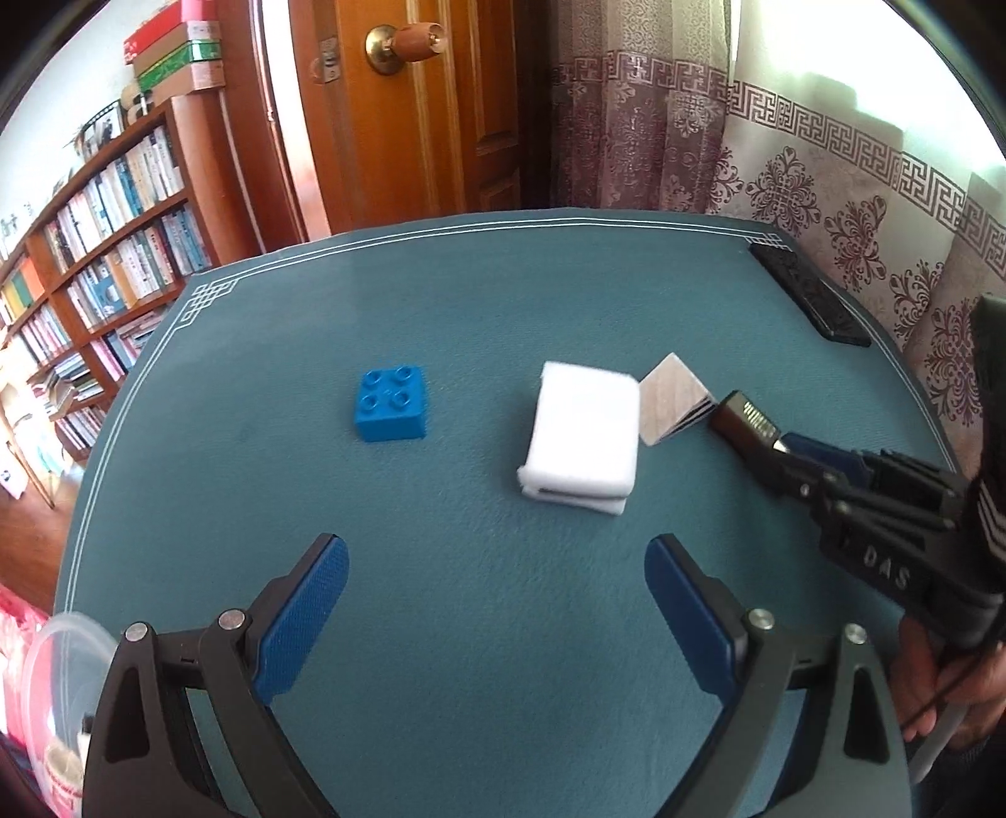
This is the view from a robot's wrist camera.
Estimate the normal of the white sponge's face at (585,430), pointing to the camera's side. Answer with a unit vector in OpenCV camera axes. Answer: (-0.01, -0.59, -0.81)
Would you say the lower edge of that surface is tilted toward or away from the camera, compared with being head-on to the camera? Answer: toward the camera
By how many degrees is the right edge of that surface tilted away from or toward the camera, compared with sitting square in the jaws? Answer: toward the camera by 2 degrees
